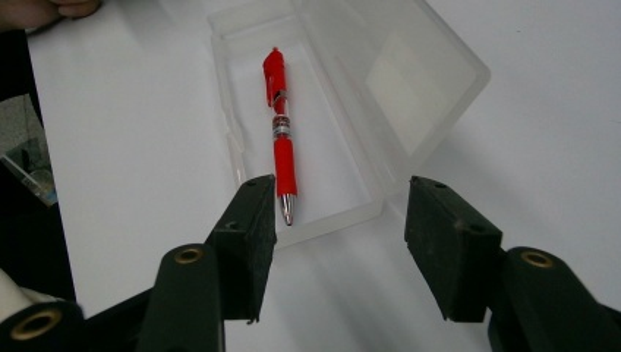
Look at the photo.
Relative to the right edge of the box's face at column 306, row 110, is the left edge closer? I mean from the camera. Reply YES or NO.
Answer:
NO
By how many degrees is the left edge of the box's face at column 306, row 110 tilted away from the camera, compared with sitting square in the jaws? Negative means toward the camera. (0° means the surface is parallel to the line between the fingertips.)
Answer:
9
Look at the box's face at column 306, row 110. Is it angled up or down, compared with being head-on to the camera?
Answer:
up
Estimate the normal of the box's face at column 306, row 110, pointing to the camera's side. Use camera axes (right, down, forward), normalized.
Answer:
x=-0.16, y=-0.52, z=-0.84
